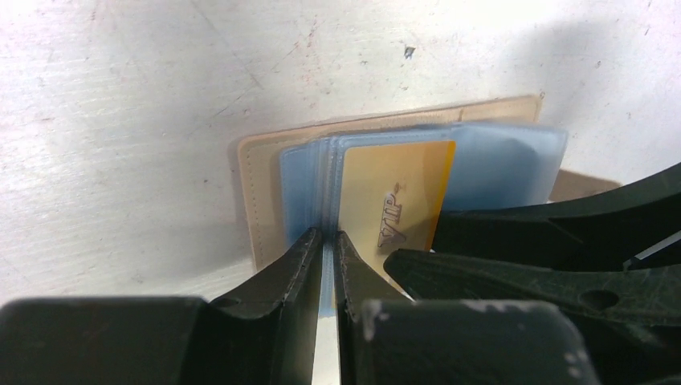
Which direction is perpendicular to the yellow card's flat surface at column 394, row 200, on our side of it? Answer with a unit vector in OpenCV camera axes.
(0.36, 0.39, -0.85)
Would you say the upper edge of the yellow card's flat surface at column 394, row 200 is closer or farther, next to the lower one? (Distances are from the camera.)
closer
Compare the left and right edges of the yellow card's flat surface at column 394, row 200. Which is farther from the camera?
the right edge
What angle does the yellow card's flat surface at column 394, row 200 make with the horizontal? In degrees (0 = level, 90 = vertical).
7 deg
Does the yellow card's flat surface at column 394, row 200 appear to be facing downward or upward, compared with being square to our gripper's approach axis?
upward
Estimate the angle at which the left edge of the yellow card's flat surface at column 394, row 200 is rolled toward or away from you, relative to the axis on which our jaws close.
toward me by 21 deg
